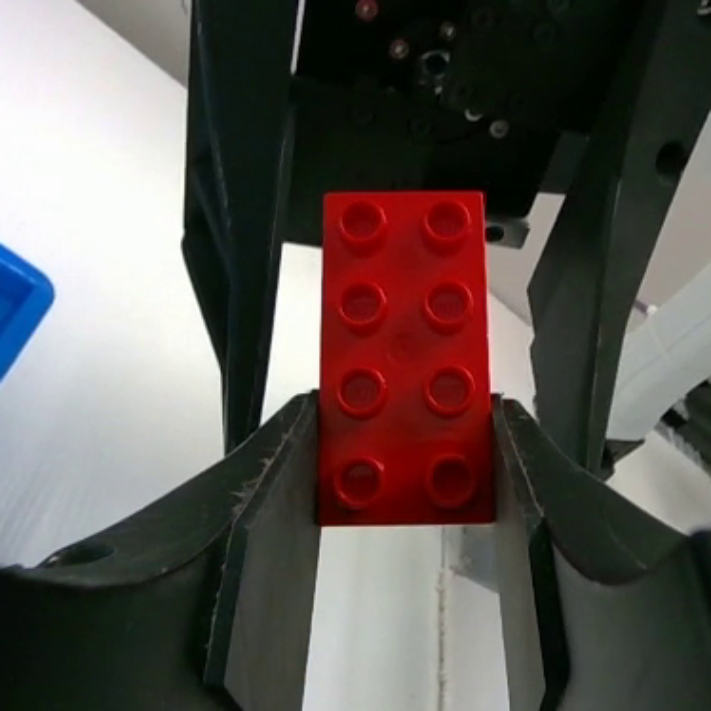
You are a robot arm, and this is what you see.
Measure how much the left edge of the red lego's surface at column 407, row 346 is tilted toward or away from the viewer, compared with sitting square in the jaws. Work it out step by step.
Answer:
Normal (right, down, forward): (-0.08, -0.19, -0.98)
Line between the fingertips: (0.99, -0.01, -0.11)
Result: 2 deg toward
